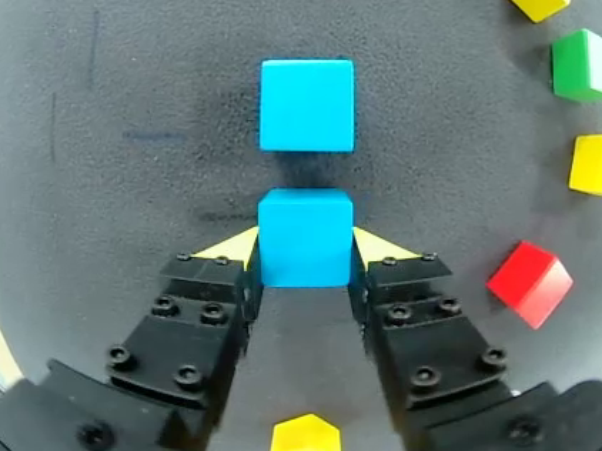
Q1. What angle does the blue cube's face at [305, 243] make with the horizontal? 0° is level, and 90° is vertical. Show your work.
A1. Normal (right, down, forward): x=-0.04, y=0.30, z=-0.95
Up: x=-0.05, y=0.28, z=-0.96
Result: 1°

